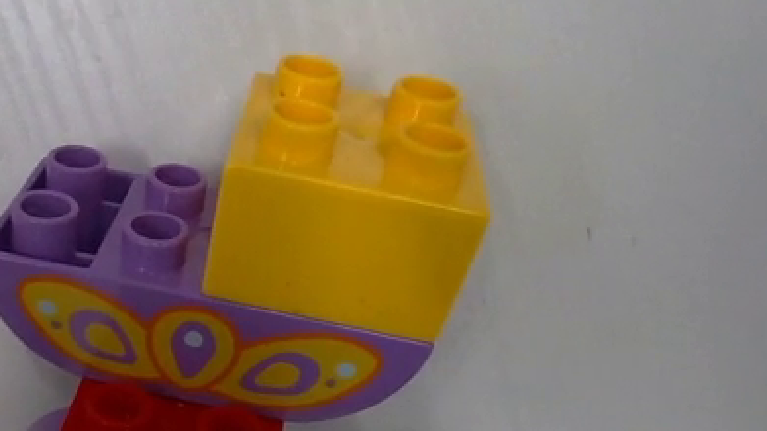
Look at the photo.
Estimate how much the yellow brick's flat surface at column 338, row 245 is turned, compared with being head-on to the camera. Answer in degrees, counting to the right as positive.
0
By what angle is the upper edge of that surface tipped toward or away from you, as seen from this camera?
25 degrees toward me.
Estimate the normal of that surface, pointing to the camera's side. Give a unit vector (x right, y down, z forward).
[0.05, 0.39, -0.92]
